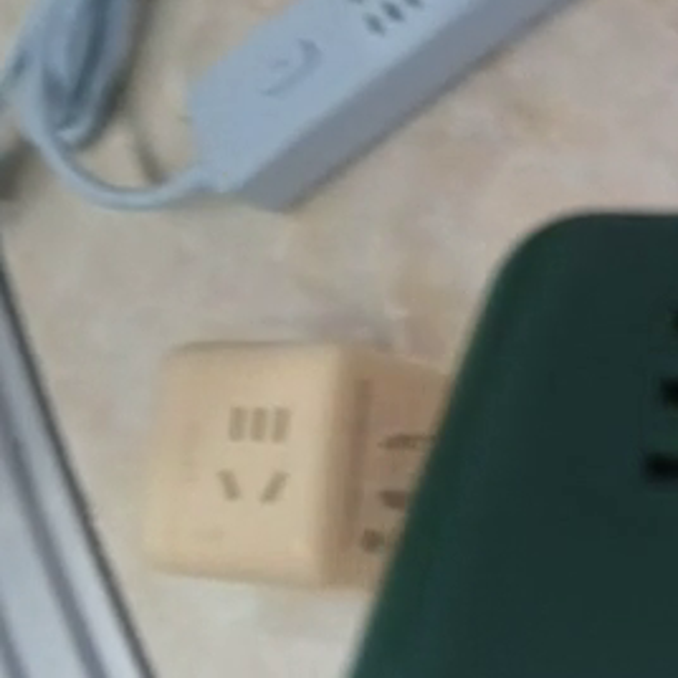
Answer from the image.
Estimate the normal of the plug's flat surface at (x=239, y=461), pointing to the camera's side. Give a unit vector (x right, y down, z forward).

(-0.58, -0.20, -0.79)

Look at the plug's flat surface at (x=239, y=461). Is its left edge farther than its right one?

Yes.

